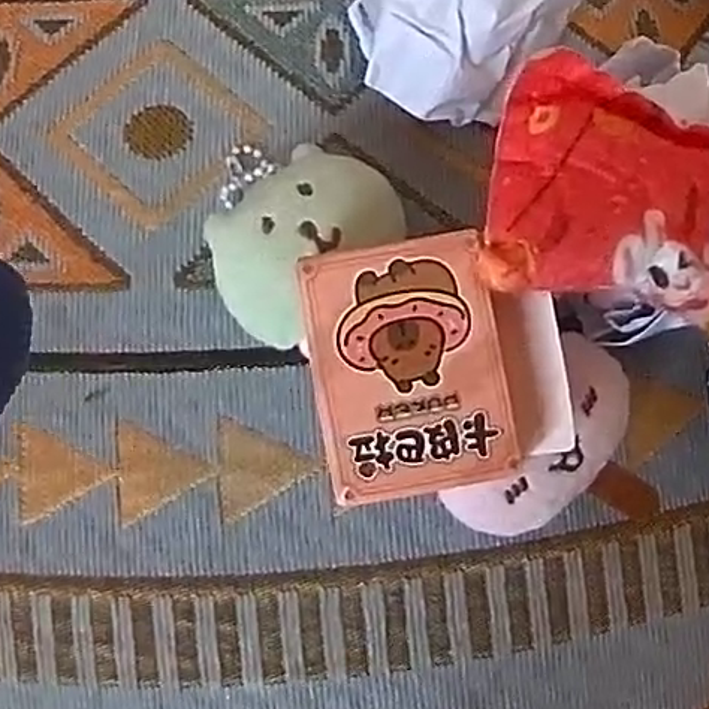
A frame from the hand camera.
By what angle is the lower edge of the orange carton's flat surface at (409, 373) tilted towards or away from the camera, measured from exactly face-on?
4 deg away
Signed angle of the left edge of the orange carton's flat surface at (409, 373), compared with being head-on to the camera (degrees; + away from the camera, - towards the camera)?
-3
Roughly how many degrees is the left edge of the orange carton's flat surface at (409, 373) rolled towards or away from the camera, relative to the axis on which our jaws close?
2 deg towards
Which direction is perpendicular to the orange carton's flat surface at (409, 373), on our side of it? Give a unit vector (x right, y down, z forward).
x=-0.01, y=0.04, z=-1.00
